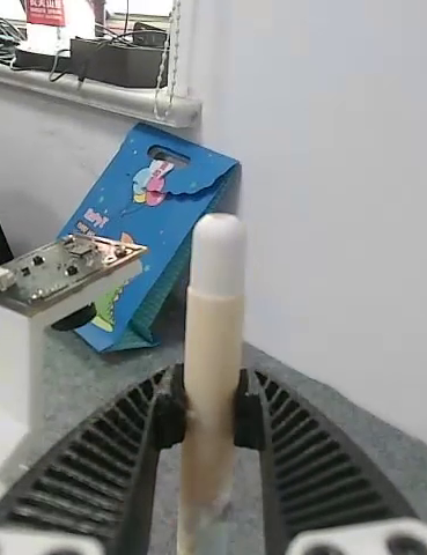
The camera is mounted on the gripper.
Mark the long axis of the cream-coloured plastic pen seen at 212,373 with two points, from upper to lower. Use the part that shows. 217,214 and 206,554
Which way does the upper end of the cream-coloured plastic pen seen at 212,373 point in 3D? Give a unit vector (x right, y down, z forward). (0.03, -0.96, -0.27)
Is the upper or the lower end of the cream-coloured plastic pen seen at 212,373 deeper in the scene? Lower.
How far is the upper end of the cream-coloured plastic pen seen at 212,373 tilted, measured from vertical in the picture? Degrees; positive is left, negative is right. -2
